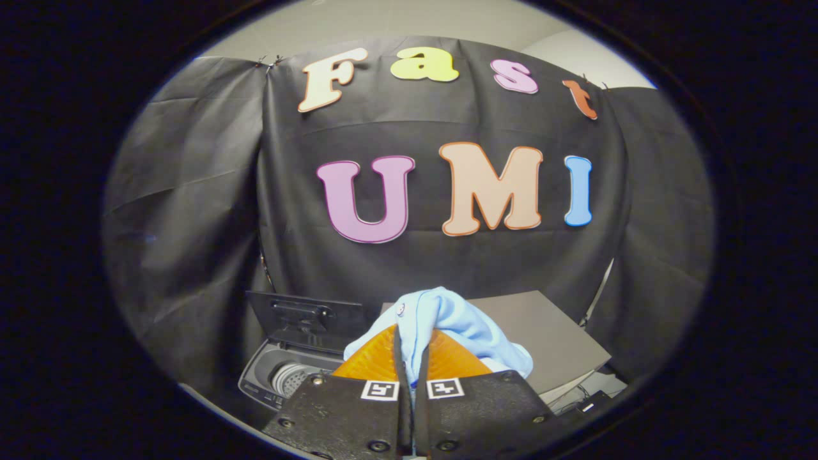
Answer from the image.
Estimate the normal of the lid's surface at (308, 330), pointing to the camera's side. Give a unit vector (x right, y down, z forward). (0.01, 0.18, -0.98)
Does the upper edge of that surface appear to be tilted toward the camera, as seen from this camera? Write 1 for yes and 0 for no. 1
